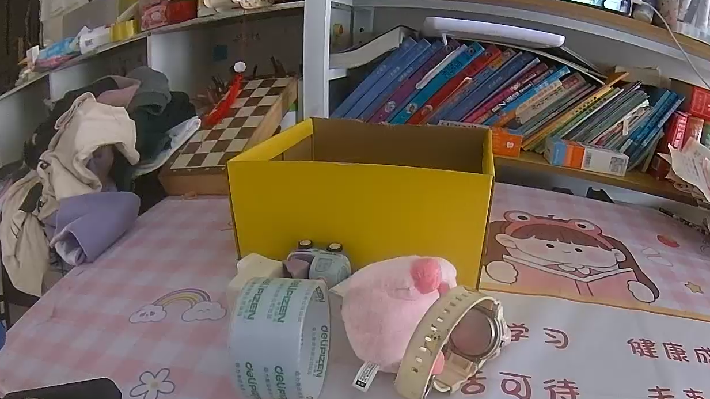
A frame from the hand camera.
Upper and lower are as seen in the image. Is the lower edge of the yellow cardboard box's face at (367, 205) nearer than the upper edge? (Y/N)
N

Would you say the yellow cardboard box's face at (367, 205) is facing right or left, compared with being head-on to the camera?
Left

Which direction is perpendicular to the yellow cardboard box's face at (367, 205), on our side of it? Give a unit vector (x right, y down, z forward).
x=-0.26, y=0.34, z=-0.90

